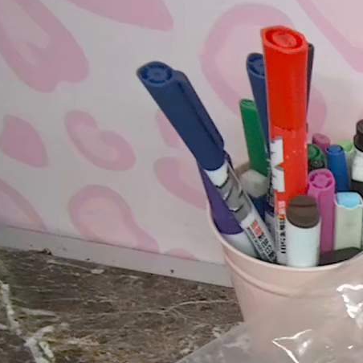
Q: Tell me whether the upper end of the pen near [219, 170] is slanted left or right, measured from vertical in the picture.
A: Left
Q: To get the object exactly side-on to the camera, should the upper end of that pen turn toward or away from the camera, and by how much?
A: Turn it 40° away from the camera
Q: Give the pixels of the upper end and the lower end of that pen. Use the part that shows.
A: [153, 61] and [274, 261]
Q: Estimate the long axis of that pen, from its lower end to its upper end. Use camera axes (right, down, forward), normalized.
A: (-0.42, -0.67, -0.62)
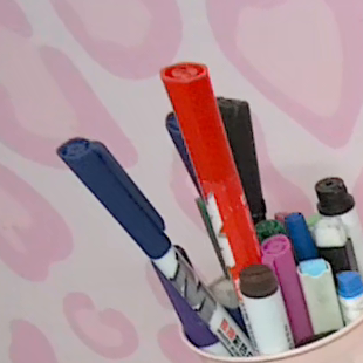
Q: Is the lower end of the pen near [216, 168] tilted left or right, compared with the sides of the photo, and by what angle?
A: 20° right
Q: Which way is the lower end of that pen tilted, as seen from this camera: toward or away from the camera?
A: Away
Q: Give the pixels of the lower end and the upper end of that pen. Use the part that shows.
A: [251, 262] and [178, 63]
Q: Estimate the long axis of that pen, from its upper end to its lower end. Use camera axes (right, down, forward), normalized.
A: (0.29, 0.91, 0.30)
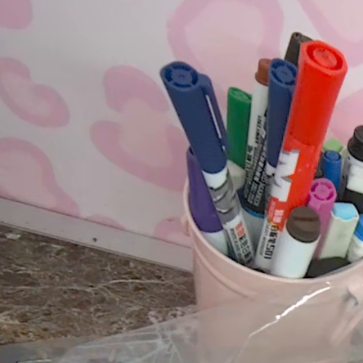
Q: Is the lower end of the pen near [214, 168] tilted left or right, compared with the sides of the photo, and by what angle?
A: 17° right
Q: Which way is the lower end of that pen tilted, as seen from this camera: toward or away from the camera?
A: Away
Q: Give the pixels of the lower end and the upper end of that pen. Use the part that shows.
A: [244, 263] and [181, 60]
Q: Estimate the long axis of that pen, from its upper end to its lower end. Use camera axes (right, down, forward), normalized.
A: (0.21, 0.64, 0.74)
